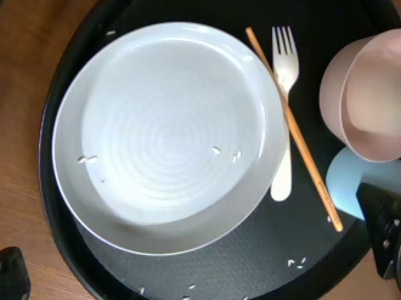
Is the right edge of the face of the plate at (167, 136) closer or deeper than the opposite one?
deeper

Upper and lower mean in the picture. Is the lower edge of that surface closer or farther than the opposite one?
farther

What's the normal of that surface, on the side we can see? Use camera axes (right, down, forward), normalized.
x=0.35, y=0.29, z=-0.89

